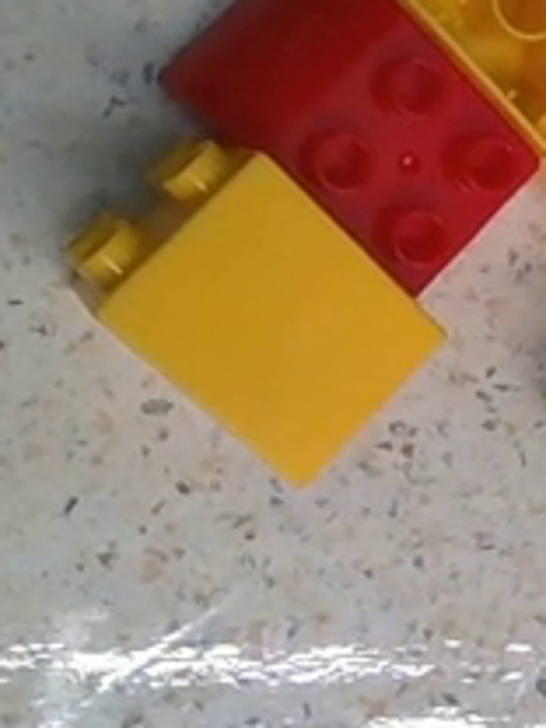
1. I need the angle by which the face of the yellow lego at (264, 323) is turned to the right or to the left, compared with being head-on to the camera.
11° to the right.
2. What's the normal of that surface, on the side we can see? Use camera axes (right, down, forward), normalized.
x=0.19, y=0.18, z=-0.96
